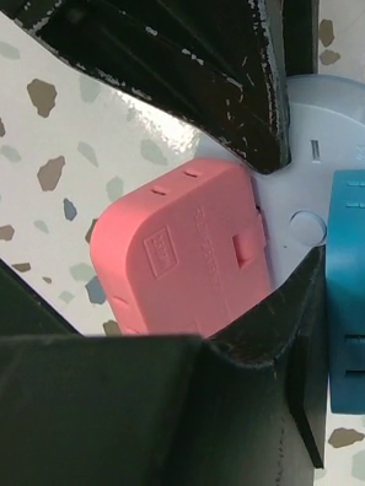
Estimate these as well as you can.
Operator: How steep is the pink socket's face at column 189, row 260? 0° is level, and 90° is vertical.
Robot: 63°
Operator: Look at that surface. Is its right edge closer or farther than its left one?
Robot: Farther
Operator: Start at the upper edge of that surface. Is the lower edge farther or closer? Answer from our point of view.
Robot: Farther
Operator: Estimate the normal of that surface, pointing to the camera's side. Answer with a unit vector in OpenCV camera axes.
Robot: [0.68, 0.21, -0.70]
